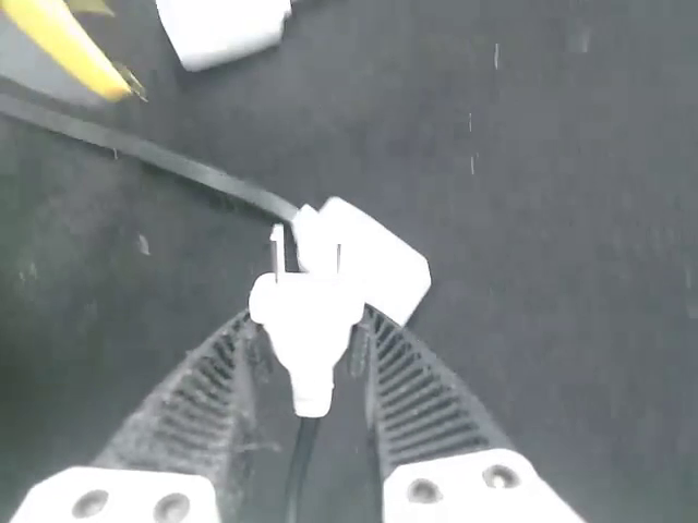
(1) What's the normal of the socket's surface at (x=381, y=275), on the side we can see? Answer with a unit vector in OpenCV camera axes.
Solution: [0.19, -0.23, -0.96]
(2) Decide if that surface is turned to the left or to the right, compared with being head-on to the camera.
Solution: right
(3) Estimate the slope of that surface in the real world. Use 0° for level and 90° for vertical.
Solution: 1°
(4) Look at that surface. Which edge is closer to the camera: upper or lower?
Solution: lower
